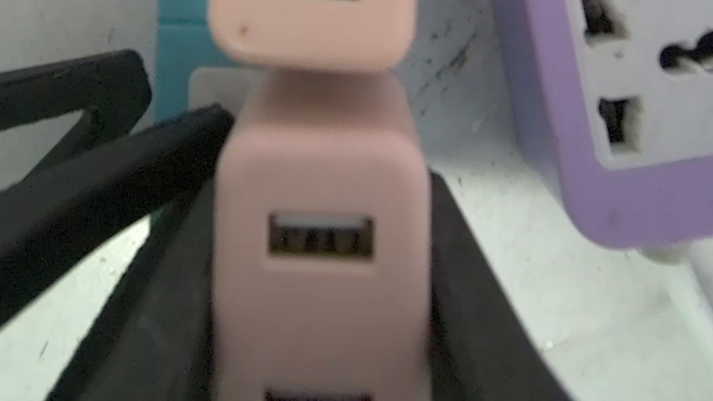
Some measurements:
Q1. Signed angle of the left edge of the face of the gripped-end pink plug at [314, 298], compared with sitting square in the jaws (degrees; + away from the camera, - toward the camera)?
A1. 4

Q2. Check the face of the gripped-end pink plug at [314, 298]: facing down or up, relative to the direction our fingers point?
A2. Up.

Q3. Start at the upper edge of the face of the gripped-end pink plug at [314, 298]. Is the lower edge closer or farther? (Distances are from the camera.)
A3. Farther.

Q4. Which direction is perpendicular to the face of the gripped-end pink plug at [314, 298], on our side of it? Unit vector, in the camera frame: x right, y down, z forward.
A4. [0.00, 0.40, -0.92]

